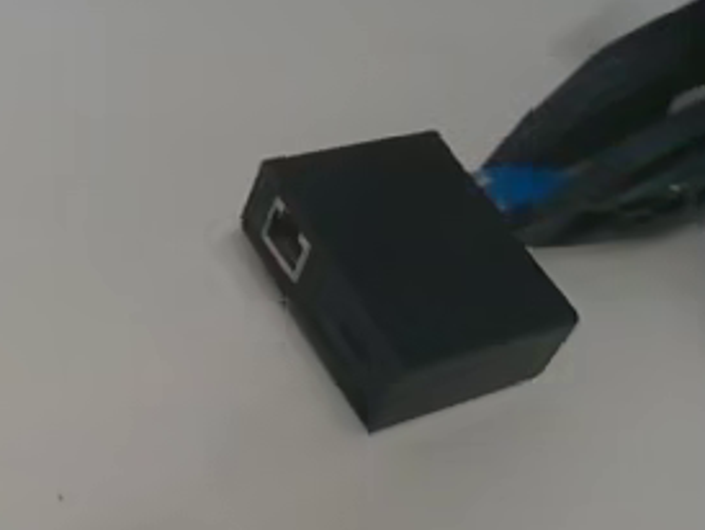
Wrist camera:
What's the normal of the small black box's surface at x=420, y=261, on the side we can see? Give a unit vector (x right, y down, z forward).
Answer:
[0.27, -0.68, -0.68]
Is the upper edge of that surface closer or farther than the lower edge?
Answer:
Farther.
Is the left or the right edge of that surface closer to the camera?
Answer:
Left.
